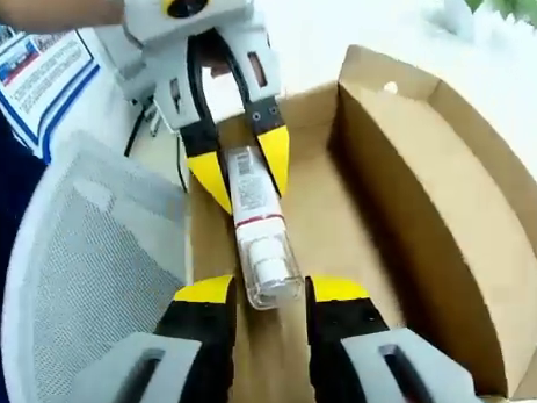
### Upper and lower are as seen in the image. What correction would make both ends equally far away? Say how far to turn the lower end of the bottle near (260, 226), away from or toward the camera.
Turn it away from the camera by 38 degrees

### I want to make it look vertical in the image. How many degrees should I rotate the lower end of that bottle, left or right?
Turn it left by 14 degrees

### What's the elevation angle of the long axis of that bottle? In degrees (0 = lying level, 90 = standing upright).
4 degrees

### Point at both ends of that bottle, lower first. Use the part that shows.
(281, 305) and (240, 147)

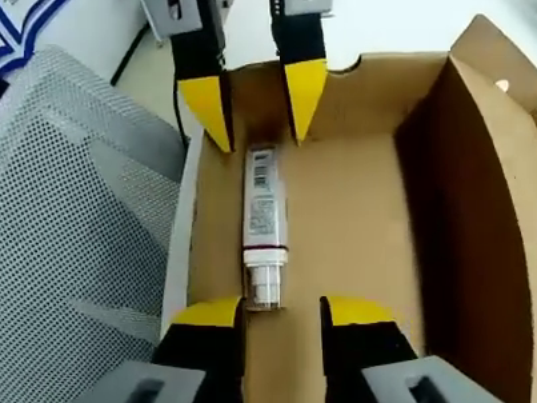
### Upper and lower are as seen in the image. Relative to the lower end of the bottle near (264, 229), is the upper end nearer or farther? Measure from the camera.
Farther

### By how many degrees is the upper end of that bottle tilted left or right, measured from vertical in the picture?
Left by 2 degrees

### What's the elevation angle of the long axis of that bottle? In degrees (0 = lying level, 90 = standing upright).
5 degrees

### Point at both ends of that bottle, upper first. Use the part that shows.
(262, 147) and (267, 310)

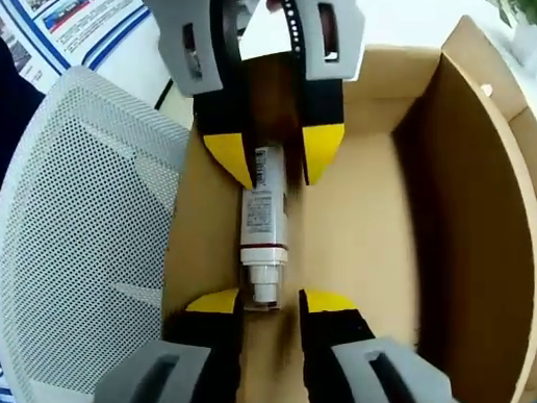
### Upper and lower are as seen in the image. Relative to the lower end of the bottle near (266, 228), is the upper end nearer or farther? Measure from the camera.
Farther

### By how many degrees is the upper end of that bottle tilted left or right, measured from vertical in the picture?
Right by 3 degrees

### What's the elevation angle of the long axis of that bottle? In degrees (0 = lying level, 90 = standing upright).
5 degrees

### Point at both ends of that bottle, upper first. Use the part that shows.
(269, 146) and (262, 310)

